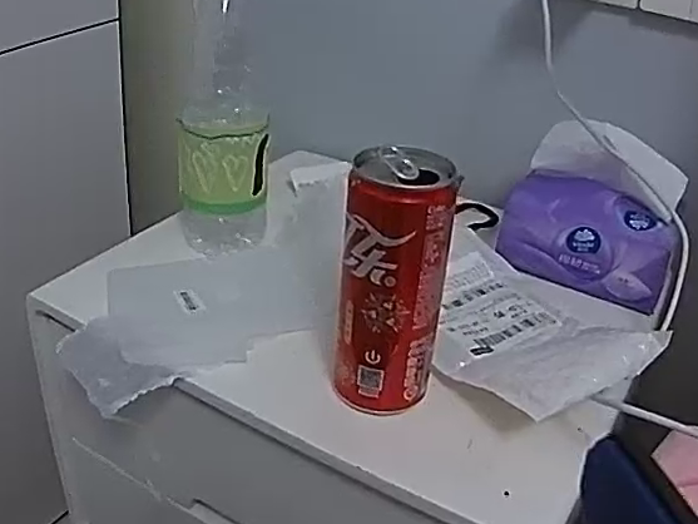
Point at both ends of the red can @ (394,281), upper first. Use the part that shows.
(406,146) and (379,416)
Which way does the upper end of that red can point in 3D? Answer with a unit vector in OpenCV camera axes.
x=0.06, y=-0.88, z=-0.47
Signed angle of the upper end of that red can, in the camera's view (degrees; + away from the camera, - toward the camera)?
-30
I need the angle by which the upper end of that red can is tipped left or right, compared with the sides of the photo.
right by 6°
